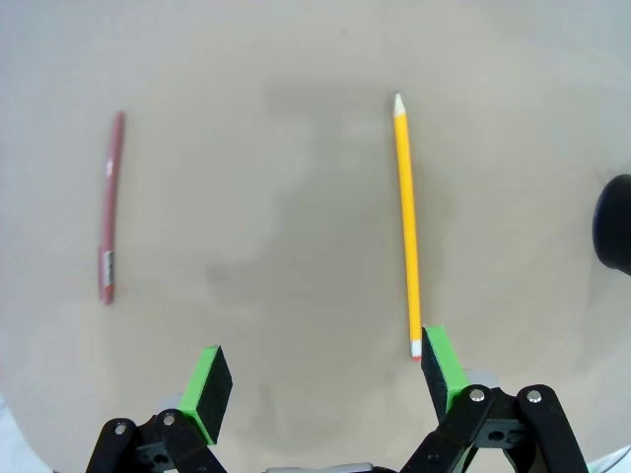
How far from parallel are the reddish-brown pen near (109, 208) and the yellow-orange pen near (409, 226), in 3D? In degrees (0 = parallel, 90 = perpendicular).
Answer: 19 degrees.
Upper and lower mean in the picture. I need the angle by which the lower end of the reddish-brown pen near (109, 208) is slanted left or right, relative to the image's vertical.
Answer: 4 degrees left.
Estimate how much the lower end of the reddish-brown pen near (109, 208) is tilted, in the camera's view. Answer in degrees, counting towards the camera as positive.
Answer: -13
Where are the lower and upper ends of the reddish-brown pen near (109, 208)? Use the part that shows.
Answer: (106, 304) and (121, 111)
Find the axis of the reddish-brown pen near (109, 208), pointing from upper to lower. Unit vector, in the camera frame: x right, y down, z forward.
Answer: x=-0.20, y=0.95, z=0.22
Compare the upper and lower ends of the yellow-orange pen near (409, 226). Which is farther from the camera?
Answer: Lower.
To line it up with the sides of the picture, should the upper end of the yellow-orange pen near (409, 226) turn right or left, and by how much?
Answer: Turn it 4 degrees right.
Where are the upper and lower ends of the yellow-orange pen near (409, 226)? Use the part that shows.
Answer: (395, 93) and (415, 360)
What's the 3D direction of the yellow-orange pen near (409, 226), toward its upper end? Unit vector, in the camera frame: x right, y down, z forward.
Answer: x=-0.13, y=-0.97, z=-0.22
